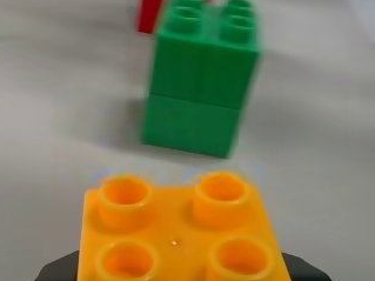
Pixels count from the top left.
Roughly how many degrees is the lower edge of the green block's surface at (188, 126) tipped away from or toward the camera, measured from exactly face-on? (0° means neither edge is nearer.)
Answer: 30° away.
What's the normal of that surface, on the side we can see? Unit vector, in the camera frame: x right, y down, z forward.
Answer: (-0.05, 0.53, -0.85)
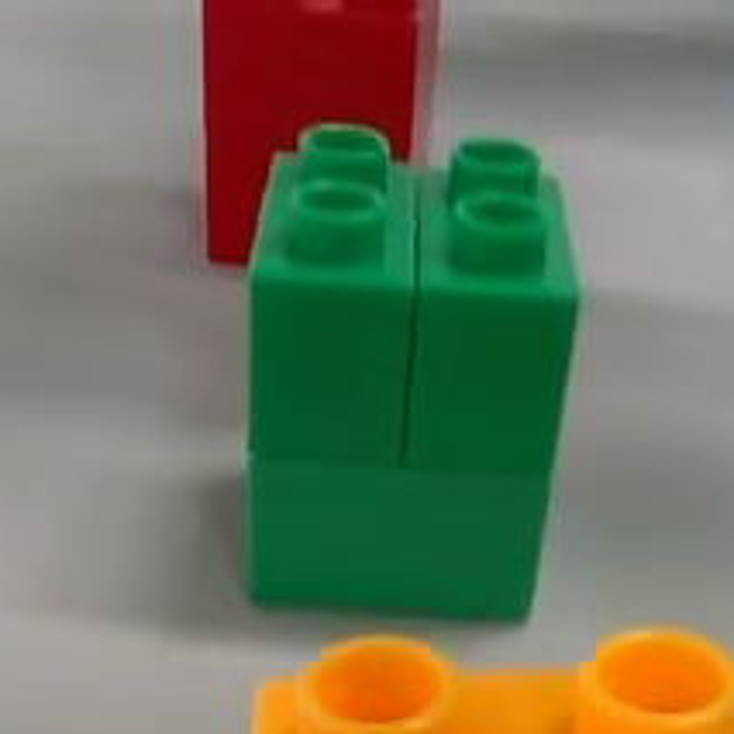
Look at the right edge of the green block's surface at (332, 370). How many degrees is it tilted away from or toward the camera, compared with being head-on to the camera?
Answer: 1° toward.
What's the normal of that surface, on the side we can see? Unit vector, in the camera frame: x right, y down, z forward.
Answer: (0.00, 0.36, -0.93)
